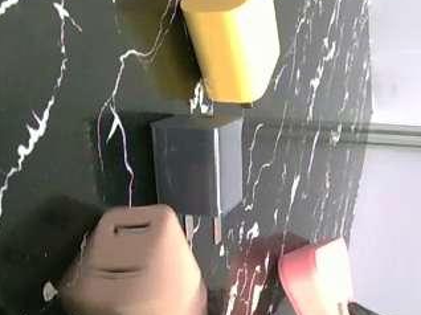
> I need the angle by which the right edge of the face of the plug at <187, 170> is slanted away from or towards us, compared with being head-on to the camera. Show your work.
Normal (right, down, forward): [-0.38, 0.21, -0.90]
Result: 25 deg towards.
